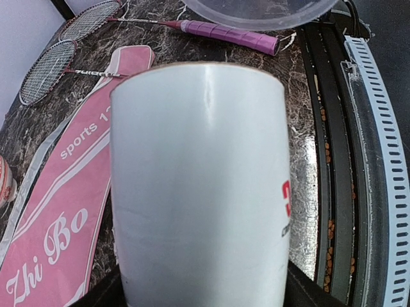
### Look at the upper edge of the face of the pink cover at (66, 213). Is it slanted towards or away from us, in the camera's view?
Away

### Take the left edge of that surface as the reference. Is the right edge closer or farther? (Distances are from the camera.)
Closer

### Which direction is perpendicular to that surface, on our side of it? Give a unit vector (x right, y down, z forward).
(-0.19, -0.36, -0.91)

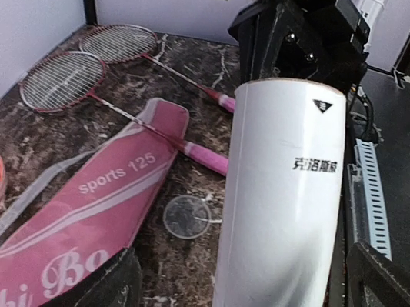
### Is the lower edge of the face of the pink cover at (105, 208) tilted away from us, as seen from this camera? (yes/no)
No

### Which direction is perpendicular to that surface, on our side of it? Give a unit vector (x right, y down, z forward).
(0.10, -0.59, -0.80)

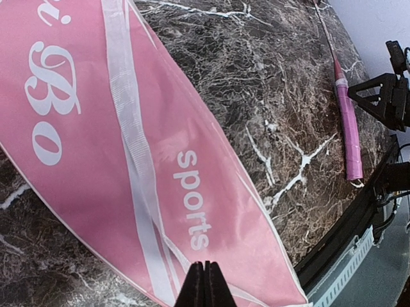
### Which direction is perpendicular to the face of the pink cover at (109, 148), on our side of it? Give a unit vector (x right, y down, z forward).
(0.39, -0.14, -0.91)

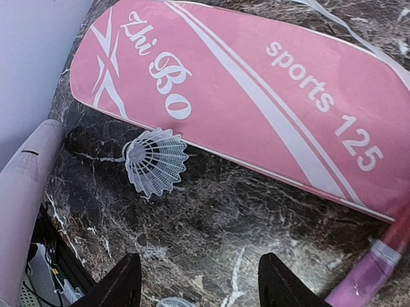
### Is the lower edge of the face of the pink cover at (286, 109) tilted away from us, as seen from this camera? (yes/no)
No

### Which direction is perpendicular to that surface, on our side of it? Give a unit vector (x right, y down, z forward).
(-0.54, -0.08, -0.84)

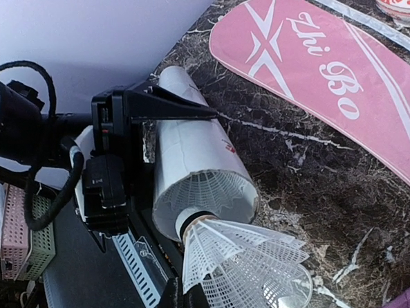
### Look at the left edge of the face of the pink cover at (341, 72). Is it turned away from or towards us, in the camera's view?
Away

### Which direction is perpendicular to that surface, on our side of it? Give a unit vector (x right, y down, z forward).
(-0.58, -0.39, -0.71)

